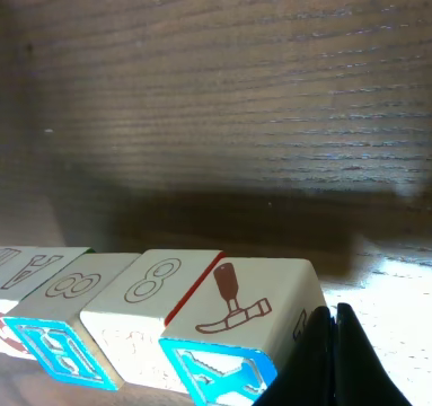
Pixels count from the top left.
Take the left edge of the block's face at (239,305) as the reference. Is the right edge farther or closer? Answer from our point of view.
closer
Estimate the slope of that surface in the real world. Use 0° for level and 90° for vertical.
74°
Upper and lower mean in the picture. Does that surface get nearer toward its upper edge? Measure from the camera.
no
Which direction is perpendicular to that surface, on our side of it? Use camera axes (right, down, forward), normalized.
(-0.30, -0.86, -0.41)
